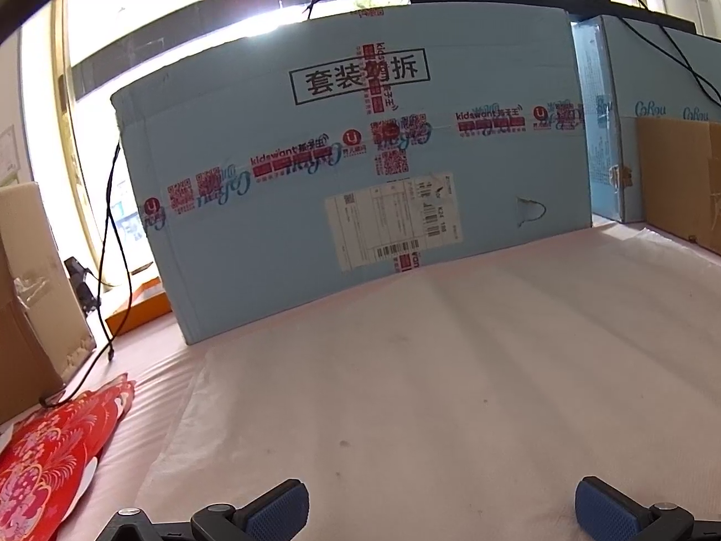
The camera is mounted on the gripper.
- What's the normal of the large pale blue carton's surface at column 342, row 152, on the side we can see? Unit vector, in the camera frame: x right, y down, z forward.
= x=0.15, y=0.22, z=-0.96
